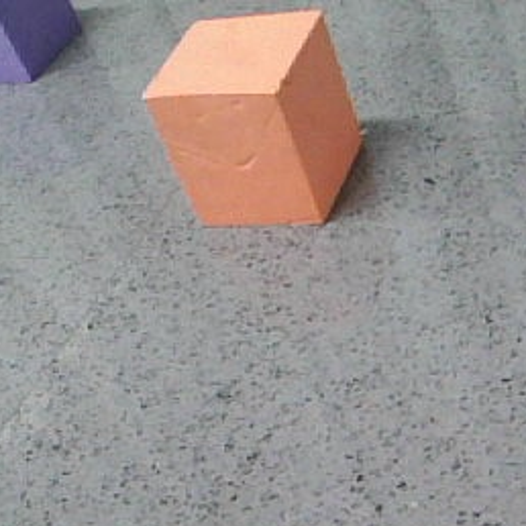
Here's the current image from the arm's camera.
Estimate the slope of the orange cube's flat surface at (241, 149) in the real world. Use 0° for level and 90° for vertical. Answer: 90°
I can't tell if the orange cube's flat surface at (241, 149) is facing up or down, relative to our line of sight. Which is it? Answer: down
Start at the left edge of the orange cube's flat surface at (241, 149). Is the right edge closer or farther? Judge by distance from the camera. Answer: closer
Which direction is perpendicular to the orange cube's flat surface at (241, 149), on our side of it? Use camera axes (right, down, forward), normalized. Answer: (-0.35, 0.65, -0.67)
